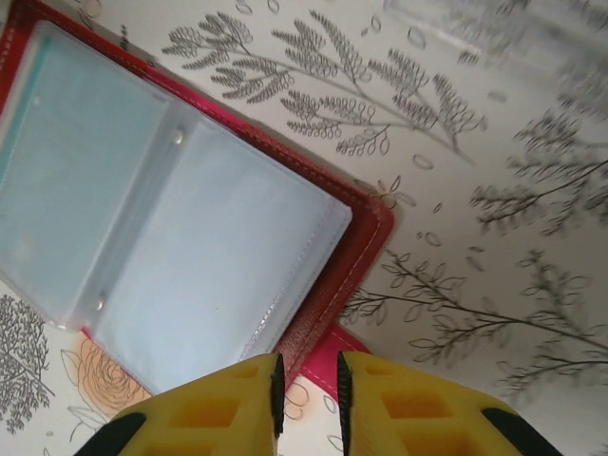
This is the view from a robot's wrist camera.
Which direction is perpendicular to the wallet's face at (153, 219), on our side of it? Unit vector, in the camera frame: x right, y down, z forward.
[-0.24, 0.07, -0.97]

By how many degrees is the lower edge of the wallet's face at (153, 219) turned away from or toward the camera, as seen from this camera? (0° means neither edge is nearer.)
away by 3 deg

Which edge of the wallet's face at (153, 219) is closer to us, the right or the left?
right

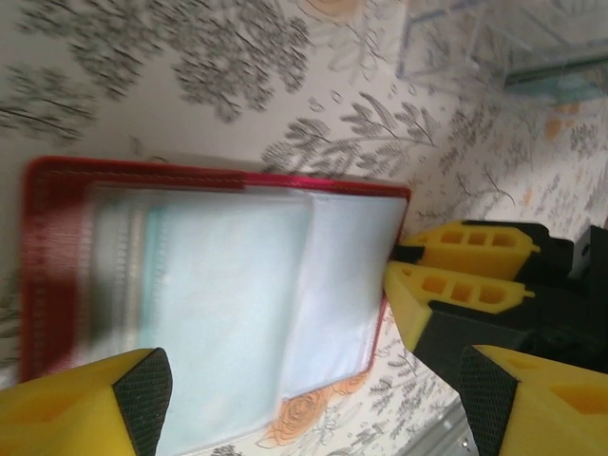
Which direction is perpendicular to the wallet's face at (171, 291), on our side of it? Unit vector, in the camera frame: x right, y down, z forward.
[0.56, 0.30, -0.78]

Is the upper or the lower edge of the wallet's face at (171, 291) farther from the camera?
lower

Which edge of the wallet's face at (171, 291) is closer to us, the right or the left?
left

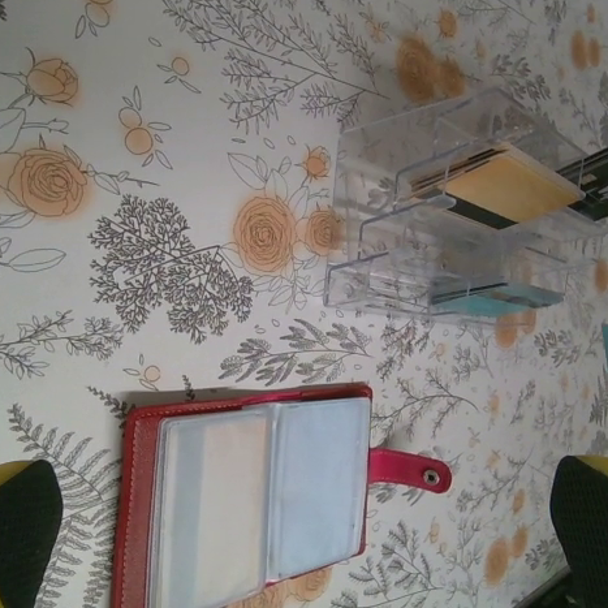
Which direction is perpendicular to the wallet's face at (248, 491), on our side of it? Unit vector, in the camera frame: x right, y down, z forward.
[0.65, 0.03, -0.76]

